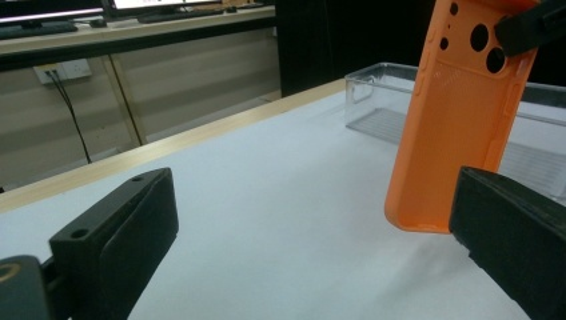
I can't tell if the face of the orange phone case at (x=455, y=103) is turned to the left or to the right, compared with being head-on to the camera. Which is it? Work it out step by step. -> Normal (right, down, forward): (0.23, 0.18, -0.96)
Result: right
